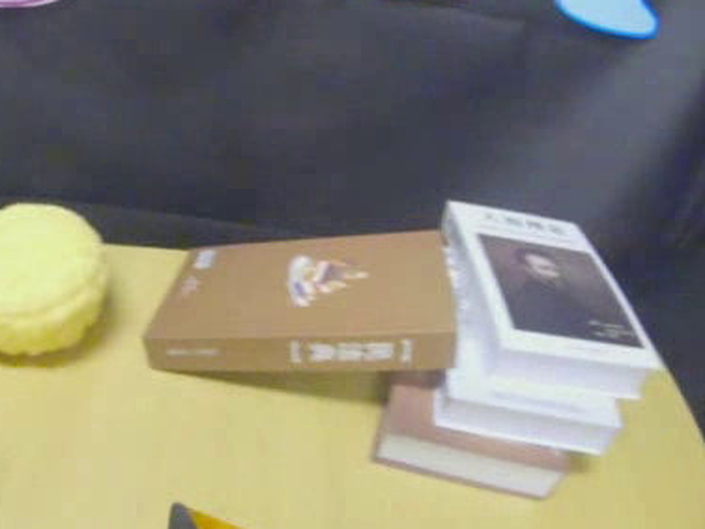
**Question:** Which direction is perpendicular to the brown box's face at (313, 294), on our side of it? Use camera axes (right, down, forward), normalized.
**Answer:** x=-0.09, y=-0.83, z=-0.55

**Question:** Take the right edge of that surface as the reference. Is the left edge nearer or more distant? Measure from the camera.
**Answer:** more distant

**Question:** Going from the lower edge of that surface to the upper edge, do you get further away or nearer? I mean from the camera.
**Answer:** further away

